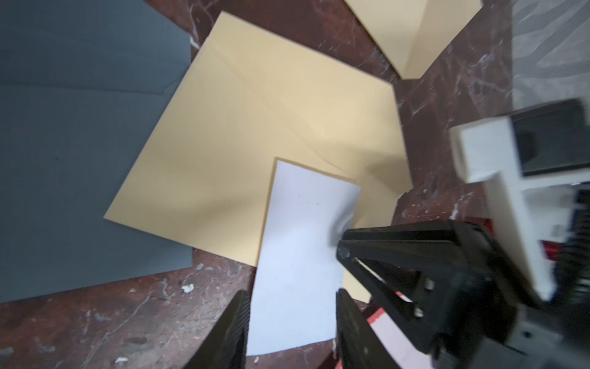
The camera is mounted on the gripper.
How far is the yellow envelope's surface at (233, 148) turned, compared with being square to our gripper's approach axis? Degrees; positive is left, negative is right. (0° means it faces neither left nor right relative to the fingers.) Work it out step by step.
Normal (right, down, forward): [0.52, 0.04, -0.86]
Fingers: [-0.01, -0.46, 0.89]
Result: -33
